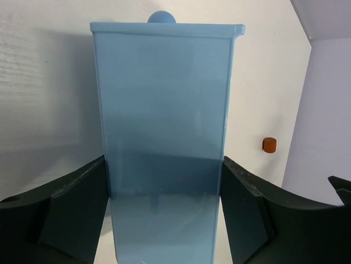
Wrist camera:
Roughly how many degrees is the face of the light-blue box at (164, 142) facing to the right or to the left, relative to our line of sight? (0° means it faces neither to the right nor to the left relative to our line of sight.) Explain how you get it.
Normal (right, down, forward): [0.00, 0.34, -0.94]
Result: 3 degrees left

